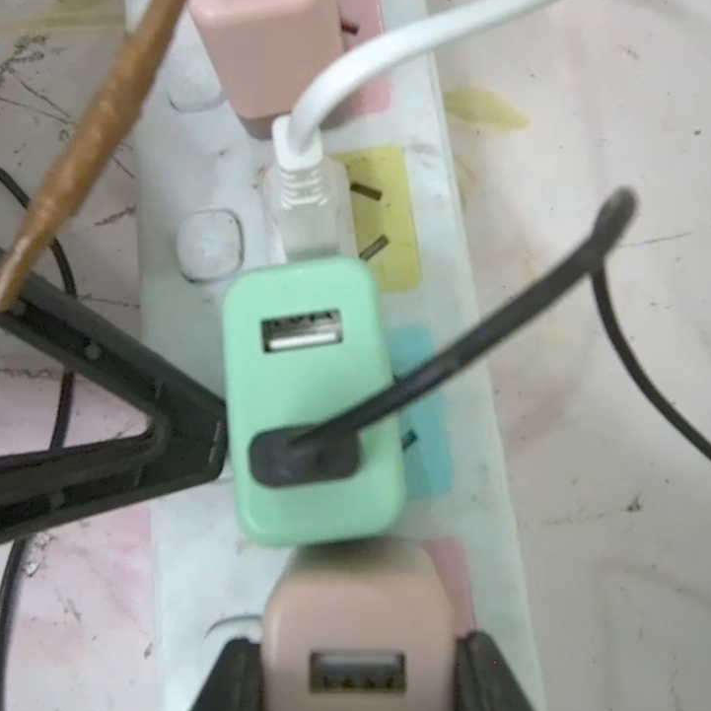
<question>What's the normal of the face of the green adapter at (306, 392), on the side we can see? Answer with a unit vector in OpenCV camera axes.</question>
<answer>[-0.05, -0.19, -0.98]</answer>
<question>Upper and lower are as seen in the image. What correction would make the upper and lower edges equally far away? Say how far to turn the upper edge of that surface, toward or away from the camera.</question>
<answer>Turn it toward the camera by 8 degrees</answer>
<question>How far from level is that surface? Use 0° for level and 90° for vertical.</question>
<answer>1 degree</answer>
